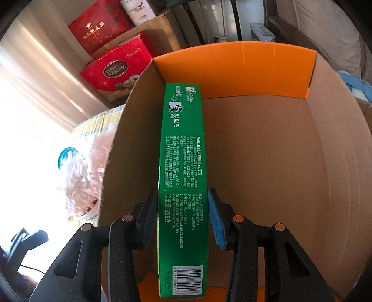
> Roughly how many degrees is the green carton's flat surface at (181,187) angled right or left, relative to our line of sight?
right by 2 deg
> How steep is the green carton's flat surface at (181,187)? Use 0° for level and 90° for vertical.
22 deg
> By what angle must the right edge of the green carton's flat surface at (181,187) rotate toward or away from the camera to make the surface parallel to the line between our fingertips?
turn it toward the camera by 2 deg
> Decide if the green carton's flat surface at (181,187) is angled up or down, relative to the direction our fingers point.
up
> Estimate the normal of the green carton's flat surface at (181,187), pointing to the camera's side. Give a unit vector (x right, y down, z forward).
x=0.06, y=-0.38, z=-0.92
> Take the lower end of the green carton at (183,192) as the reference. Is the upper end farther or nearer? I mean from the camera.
farther
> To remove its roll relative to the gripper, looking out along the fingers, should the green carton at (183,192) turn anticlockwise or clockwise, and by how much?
turn it clockwise by 1 deg
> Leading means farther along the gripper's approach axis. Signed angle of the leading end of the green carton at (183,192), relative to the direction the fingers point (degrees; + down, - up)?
-54
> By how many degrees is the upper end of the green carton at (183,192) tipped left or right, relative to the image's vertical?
0 deg
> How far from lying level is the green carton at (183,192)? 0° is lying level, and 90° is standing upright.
0 deg
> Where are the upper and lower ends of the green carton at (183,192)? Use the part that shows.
(182,83) and (183,298)
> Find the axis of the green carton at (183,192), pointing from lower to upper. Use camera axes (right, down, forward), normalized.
x=-0.02, y=-0.93, z=0.38
